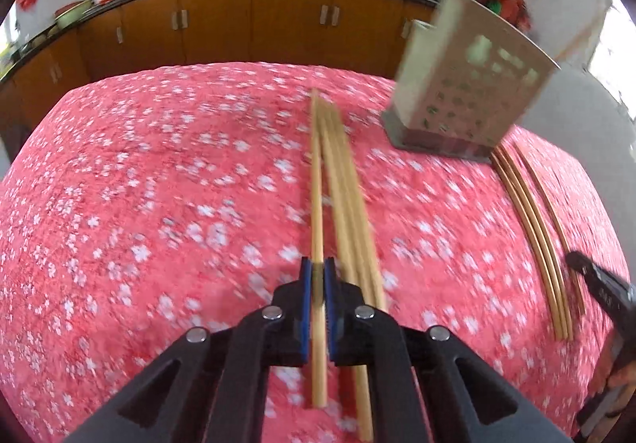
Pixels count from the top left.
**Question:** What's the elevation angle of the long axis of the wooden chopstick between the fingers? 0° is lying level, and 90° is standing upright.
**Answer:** 0 degrees

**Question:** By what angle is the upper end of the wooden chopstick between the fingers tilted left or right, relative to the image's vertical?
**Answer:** 1 degree left

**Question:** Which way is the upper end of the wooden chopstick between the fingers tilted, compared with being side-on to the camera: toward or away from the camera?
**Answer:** Away from the camera

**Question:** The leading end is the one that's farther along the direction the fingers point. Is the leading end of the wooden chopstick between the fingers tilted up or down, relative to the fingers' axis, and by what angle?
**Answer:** 40 degrees up

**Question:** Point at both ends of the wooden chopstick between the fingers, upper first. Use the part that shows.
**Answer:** (314, 90) and (320, 407)

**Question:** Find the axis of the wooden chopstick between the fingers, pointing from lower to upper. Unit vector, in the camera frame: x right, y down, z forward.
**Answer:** (-0.02, -0.85, 0.52)

